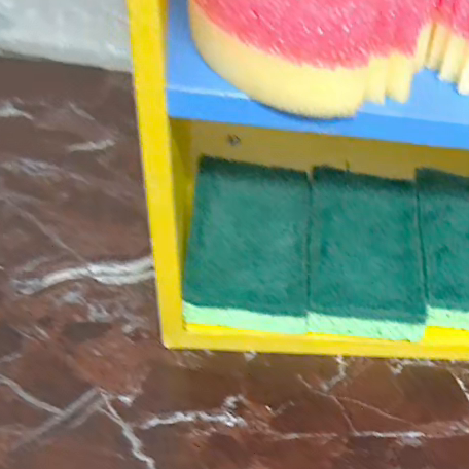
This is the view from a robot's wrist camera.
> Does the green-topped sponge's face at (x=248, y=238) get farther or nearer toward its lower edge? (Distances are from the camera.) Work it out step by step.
Normal (right, down, forward): (0.04, -0.75, -0.66)
Result: nearer
